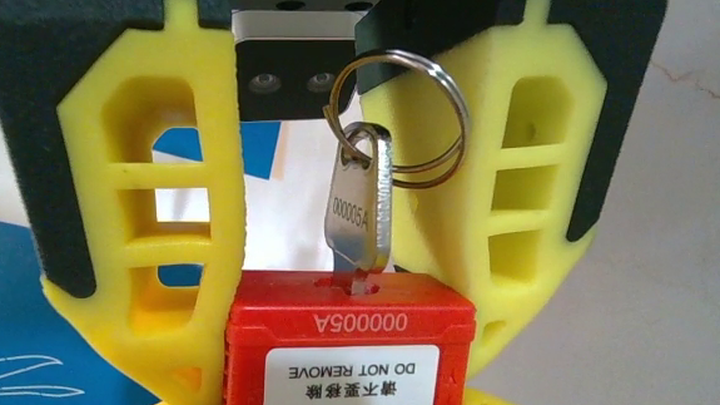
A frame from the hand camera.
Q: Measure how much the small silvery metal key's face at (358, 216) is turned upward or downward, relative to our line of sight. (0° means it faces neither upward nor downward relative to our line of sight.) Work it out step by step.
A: Normal (right, down, forward): x=-0.86, y=-0.08, z=-0.51
Result: Up by 8°
